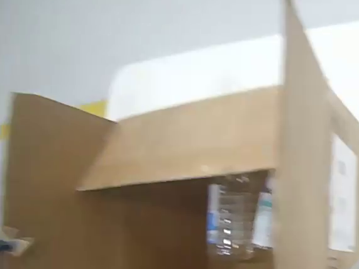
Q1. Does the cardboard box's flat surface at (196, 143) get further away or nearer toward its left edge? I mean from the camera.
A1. Further away

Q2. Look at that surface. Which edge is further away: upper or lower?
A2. Upper

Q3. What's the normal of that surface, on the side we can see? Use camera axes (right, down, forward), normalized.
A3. x=-0.63, y=-0.63, z=-0.45

